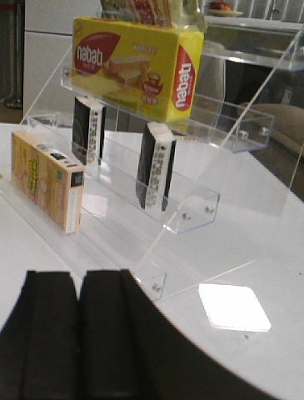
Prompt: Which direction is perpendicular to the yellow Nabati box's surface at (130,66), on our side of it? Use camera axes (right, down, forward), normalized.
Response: [-0.72, 0.22, -0.66]

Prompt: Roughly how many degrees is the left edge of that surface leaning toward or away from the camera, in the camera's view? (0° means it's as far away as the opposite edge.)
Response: Away by 49 deg

